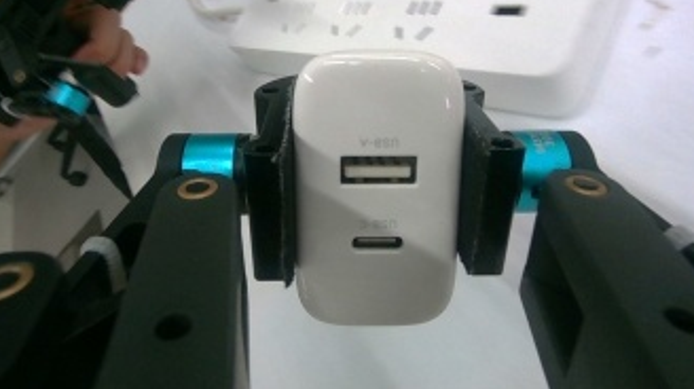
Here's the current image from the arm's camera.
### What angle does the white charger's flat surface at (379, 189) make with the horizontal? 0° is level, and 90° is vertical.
53°

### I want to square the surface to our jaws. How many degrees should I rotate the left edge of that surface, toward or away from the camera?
Turn it 4° toward the camera

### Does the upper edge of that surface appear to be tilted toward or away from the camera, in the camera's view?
Toward

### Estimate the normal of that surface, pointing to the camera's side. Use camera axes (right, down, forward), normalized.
(-0.02, 0.32, -0.95)

